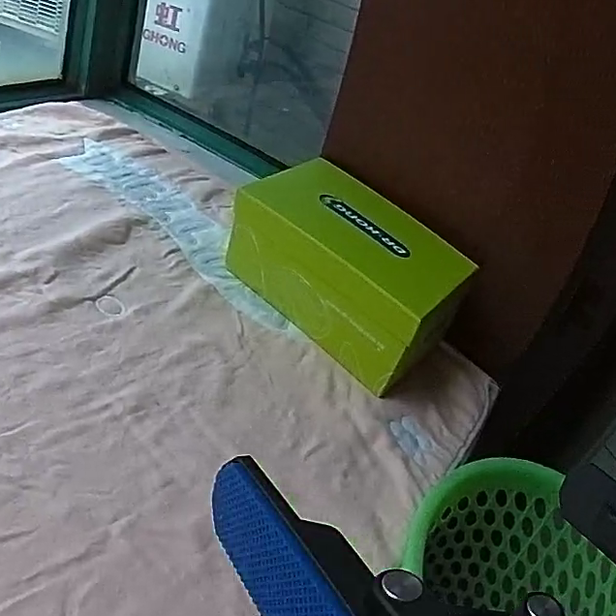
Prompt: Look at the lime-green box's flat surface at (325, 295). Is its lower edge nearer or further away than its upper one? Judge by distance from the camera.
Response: further away

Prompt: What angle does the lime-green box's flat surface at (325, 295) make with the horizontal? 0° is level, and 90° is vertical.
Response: 85°

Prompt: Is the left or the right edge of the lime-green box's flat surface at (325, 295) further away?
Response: the left edge

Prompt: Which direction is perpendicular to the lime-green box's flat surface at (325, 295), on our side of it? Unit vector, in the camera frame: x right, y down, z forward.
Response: (-0.60, 0.33, -0.73)

